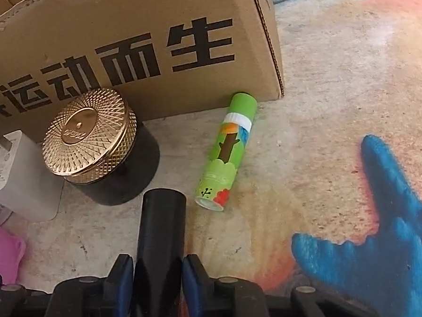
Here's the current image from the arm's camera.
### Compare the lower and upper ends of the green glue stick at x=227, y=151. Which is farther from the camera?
upper

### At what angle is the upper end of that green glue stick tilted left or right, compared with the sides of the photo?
right by 19 deg

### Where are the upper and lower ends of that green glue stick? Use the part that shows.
x=246, y=93 and x=207, y=208

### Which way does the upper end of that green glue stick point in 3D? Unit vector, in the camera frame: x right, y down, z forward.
[0.32, -0.86, 0.39]

